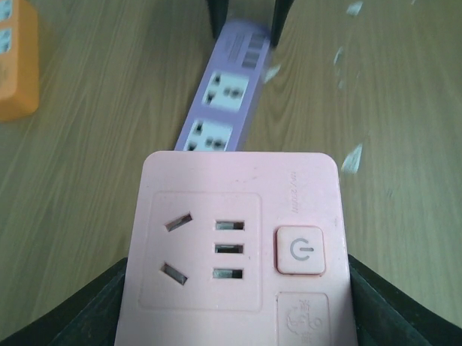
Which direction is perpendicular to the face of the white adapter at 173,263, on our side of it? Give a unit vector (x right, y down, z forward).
(-0.07, -0.37, -0.92)
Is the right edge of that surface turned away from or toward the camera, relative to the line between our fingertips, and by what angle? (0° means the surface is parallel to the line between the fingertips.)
3° toward the camera
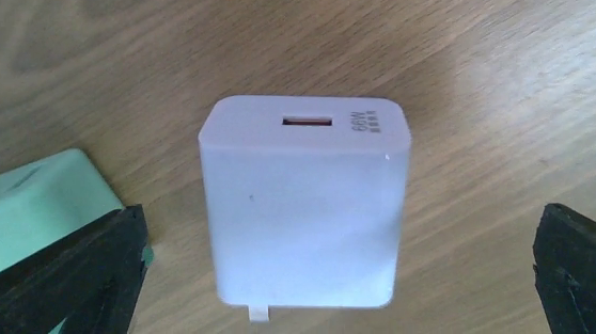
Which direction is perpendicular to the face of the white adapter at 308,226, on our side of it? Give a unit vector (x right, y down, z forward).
(-0.04, 0.55, -0.83)
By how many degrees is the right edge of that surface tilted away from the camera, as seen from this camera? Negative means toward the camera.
-2
